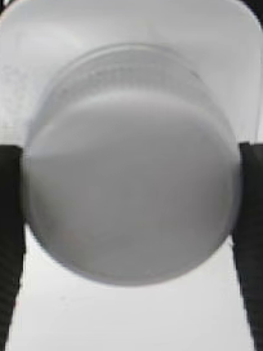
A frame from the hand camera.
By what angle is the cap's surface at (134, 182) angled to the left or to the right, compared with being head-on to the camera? 1 degree to the right.
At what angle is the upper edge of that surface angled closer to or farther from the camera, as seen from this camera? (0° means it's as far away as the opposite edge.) 29 degrees closer to the camera.
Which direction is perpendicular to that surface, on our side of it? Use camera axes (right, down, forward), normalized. (0.01, 0.47, -0.88)
